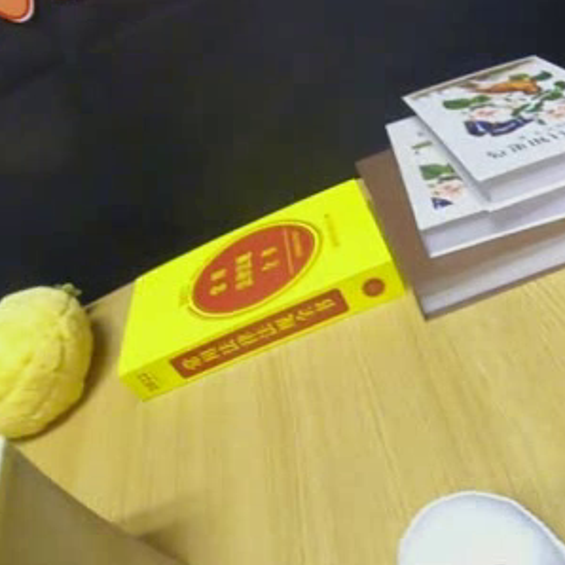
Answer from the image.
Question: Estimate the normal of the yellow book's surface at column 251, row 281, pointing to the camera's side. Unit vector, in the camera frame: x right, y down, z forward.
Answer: x=-0.44, y=-0.74, z=-0.52

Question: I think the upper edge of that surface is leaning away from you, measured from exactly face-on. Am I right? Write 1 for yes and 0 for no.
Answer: 1

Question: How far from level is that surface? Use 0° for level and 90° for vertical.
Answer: 1°

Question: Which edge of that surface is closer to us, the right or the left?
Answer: right

